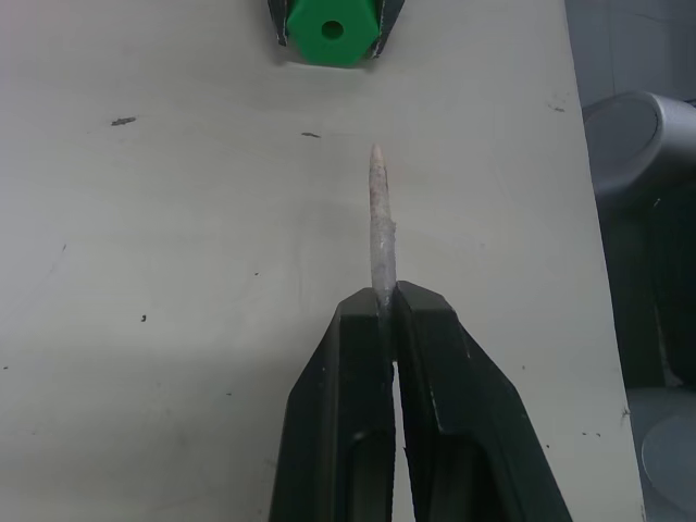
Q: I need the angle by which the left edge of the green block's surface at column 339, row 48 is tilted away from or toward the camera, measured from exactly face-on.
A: Away from the camera by 2 degrees
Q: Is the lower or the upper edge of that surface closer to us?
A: The upper edge
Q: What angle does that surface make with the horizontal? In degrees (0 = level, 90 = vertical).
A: 89 degrees
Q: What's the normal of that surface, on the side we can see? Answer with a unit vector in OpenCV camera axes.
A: x=-0.02, y=0.92, z=-0.40
